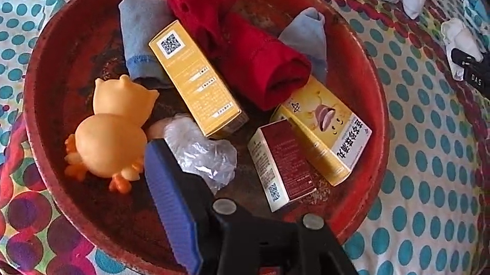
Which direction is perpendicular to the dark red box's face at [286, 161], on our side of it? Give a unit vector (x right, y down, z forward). x=0.30, y=-0.44, z=-0.85
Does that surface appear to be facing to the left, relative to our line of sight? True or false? False.
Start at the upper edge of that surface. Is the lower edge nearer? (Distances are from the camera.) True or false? True.
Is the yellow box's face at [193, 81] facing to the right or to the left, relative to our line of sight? Left.
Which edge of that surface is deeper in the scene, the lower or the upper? Upper.
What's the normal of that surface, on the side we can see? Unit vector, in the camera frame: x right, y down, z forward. x=-0.12, y=-0.07, z=-0.99
